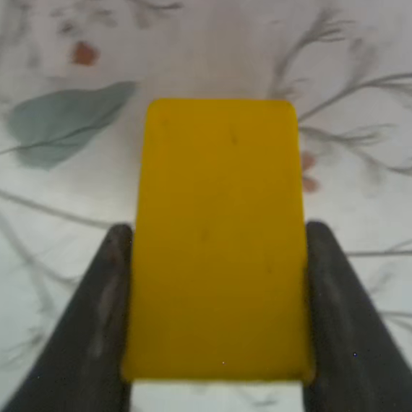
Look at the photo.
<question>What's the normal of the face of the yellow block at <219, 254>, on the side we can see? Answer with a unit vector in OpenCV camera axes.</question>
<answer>[0.12, -0.16, -0.98]</answer>
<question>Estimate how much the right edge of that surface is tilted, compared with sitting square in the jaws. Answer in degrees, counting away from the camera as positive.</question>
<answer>8</answer>
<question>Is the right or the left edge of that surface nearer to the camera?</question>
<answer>The left edge.</answer>
